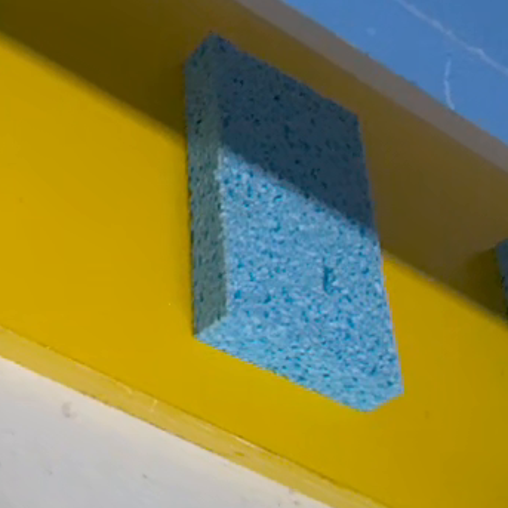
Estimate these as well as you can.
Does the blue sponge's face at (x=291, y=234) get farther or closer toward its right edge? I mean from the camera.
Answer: Farther
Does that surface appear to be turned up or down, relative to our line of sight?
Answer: Up
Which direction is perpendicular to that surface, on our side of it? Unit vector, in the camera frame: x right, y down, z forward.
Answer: x=0.68, y=-0.48, z=-0.55
